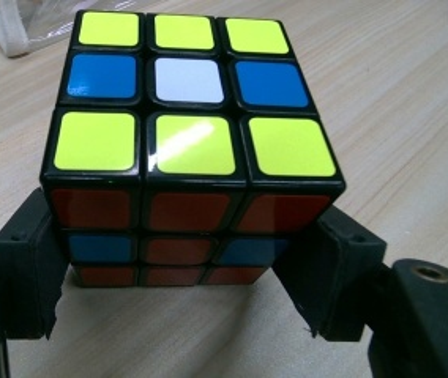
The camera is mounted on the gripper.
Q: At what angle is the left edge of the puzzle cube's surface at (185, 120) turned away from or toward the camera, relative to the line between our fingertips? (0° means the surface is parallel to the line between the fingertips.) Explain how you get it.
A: Normal (right, down, forward): (0.24, -0.53, -0.81)
Line between the fingertips: (0.97, 0.00, 0.24)
Result: toward by 2 degrees
